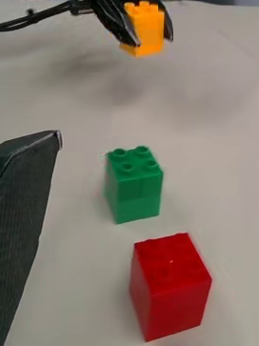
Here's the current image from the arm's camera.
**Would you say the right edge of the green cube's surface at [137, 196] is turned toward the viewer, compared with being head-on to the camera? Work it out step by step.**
Normal (right, down, forward): [0.30, 0.59, -0.75]
Result: No

